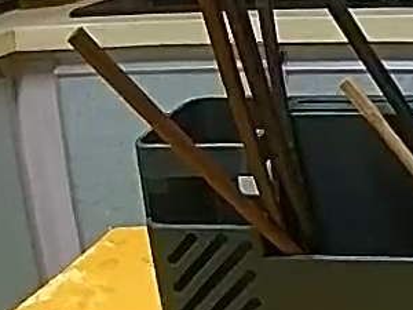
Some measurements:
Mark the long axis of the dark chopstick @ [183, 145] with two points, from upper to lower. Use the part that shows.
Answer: [74, 33] and [295, 255]
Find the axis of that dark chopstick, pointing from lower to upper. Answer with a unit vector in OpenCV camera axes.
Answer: x=-0.68, y=-0.67, z=-0.30
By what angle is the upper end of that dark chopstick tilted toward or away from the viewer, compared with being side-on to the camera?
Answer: 16 deg toward the viewer.
